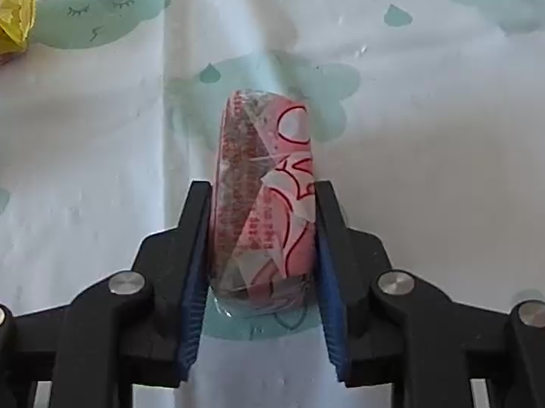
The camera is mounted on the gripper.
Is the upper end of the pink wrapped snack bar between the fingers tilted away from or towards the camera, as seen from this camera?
Away from the camera
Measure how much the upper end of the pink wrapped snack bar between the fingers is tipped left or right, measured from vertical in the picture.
2° right
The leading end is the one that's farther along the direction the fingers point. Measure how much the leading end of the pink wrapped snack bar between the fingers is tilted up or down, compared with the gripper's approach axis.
43° up
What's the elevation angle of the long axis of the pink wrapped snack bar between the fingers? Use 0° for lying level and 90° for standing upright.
7°
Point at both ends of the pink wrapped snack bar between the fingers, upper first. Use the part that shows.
(x=267, y=91) and (x=260, y=312)
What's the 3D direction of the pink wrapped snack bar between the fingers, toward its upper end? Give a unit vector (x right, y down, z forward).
(0.02, -0.96, 0.28)
